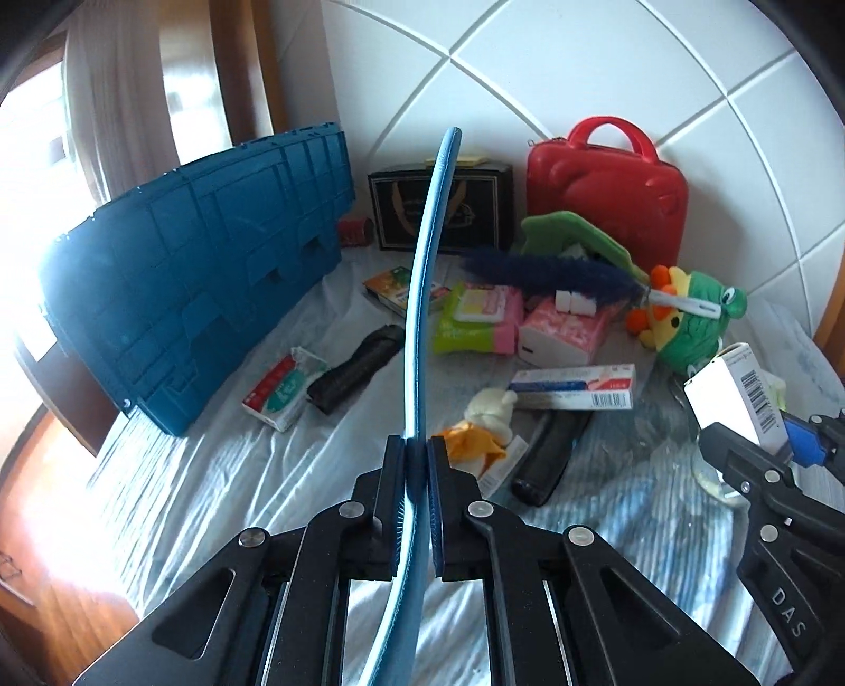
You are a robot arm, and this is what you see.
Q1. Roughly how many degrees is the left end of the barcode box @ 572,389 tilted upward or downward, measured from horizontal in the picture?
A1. down by 2 deg

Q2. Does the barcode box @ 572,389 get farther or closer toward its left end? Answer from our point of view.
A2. farther

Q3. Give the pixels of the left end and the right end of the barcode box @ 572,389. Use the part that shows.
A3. 508,391 and 635,386

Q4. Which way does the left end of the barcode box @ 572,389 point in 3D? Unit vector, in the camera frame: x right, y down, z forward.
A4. (-0.68, 0.11, 0.72)

